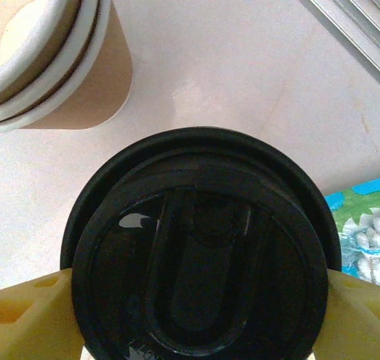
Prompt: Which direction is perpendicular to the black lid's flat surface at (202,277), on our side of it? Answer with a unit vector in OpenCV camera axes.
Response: (-0.06, 0.15, -0.99)

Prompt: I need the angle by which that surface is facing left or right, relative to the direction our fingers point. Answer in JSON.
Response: {"direction": "left", "degrees": 3}

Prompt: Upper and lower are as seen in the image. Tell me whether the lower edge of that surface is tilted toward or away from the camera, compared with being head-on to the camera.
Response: away

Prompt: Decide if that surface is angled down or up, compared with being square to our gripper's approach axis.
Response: up

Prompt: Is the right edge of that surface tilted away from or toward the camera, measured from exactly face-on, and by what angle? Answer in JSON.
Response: {"direction": "toward", "degrees": 2}

